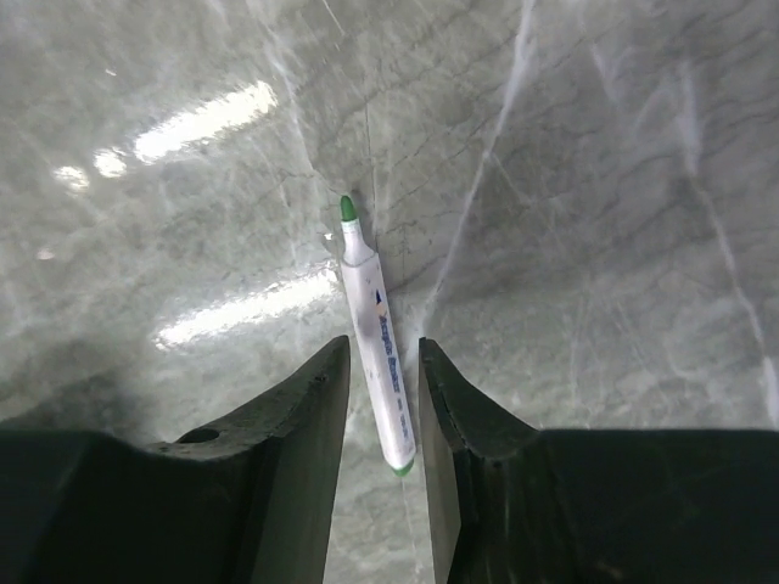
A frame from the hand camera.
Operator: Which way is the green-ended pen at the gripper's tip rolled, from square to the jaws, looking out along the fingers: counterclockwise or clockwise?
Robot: CCW.
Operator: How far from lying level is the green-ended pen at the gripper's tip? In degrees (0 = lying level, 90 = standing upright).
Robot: 4 degrees.
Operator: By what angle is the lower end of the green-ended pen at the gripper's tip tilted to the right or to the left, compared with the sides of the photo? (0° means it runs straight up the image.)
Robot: Right by 12 degrees.
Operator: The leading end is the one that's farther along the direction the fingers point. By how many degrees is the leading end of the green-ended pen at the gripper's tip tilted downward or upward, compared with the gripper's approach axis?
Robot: Up by 63 degrees.
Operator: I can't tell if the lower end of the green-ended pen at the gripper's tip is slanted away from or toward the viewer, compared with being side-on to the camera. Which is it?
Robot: Away.
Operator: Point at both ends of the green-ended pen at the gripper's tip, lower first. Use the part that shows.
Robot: x=405, y=474 and x=345, y=195
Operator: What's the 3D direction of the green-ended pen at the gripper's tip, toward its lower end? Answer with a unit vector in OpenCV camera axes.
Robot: (0.18, 0.91, 0.38)
